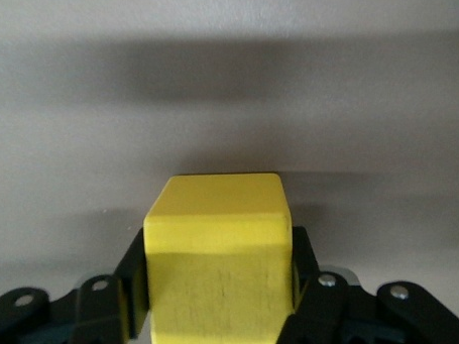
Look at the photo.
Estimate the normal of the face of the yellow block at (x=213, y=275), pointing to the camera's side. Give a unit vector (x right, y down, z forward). [-0.03, 0.18, -0.98]
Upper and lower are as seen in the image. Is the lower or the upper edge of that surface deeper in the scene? lower
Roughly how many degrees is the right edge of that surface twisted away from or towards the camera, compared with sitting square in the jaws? away by 1°
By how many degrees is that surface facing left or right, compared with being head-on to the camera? left by 4°
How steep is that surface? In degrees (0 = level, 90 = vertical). 5°
